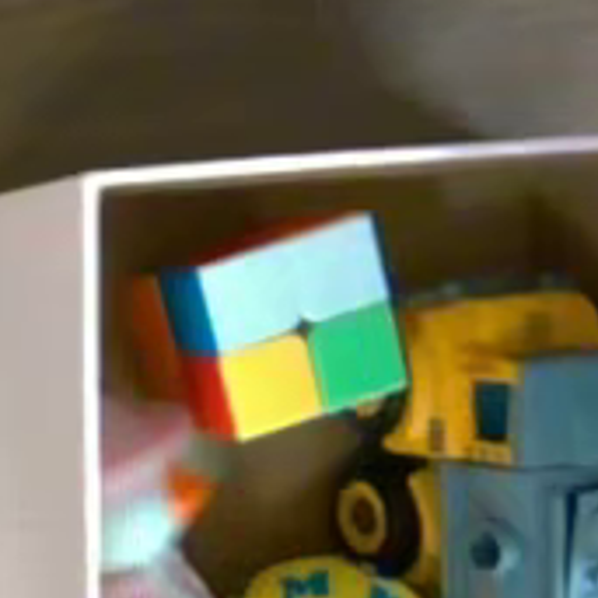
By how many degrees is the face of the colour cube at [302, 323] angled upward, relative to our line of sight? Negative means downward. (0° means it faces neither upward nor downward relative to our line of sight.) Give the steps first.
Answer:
Normal (right, down, forward): x=0.51, y=0.03, z=-0.86
Result: -4
